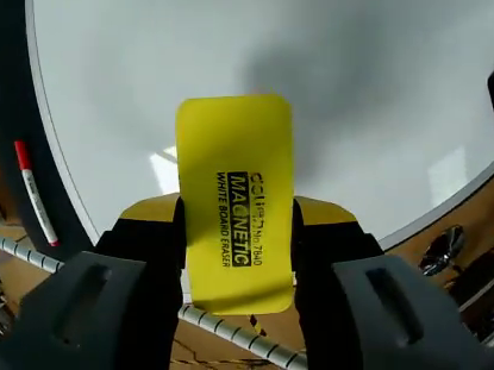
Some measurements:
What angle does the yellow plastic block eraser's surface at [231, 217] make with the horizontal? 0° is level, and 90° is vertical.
13 deg
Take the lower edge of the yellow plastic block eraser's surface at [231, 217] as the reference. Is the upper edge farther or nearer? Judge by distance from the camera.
Nearer
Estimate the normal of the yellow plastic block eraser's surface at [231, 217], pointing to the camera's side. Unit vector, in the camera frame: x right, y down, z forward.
(0.05, 0.18, -0.98)
